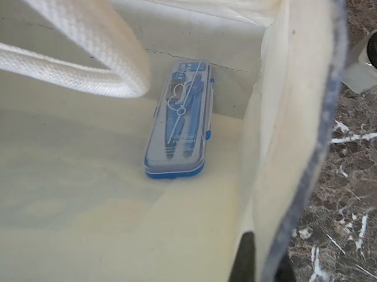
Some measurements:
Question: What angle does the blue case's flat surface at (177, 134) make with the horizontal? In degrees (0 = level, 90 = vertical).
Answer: 32 degrees

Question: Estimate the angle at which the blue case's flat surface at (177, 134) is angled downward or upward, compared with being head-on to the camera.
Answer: 34 degrees upward

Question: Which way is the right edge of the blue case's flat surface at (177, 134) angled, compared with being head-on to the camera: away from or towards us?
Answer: towards us

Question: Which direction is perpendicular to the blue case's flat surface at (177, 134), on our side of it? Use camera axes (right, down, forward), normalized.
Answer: [-0.16, -0.53, -0.83]

